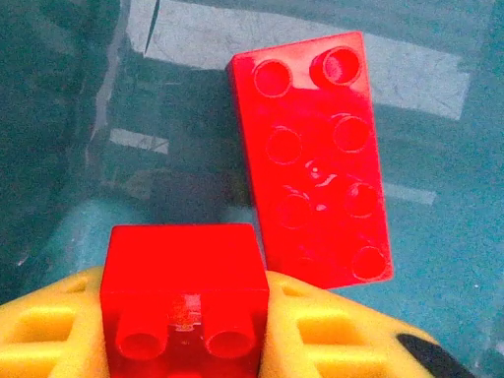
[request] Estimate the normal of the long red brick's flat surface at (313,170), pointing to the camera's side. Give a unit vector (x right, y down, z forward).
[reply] (0.11, 0.22, -0.97)
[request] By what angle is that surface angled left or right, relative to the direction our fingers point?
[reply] left by 4°
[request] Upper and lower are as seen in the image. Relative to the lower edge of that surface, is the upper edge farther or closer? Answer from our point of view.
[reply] closer
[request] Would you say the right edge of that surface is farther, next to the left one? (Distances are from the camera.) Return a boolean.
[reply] true
